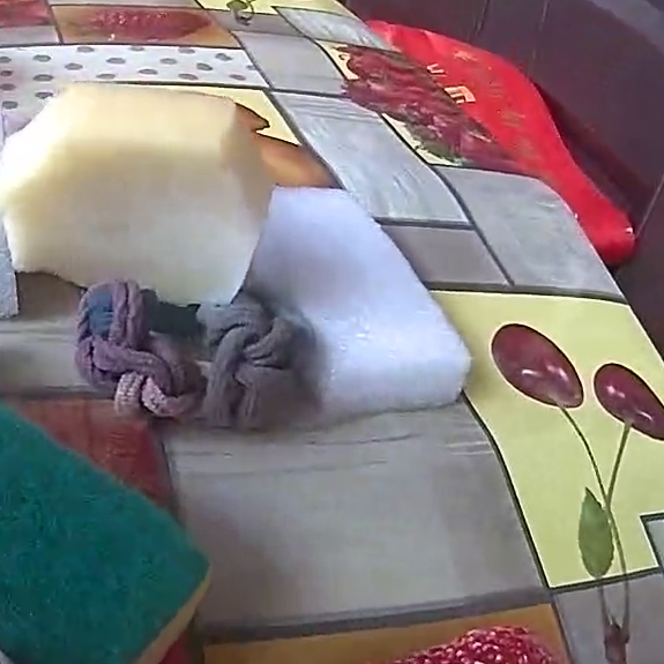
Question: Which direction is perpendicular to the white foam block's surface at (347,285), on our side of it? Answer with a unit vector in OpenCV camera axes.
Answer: [0.27, -0.72, -0.64]

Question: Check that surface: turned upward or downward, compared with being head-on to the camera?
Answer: up

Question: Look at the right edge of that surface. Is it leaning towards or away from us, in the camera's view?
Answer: away

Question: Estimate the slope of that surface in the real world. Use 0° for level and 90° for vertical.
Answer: 3 degrees

